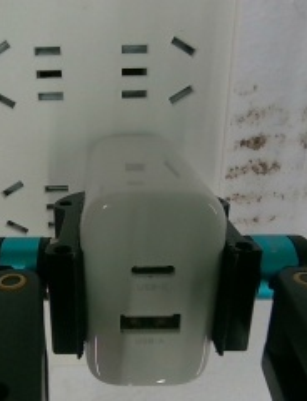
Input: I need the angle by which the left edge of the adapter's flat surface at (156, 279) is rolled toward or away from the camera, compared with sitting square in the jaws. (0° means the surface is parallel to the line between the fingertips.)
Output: toward the camera by 1 degree
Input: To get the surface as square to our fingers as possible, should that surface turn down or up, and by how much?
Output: turn it up by 1 degree
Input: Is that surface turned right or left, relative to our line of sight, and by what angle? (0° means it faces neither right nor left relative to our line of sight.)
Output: right by 10 degrees
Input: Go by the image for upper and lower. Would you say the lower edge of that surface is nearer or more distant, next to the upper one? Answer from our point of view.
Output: more distant
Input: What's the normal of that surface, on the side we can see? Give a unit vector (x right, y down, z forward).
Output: x=0.16, y=0.33, z=-0.93
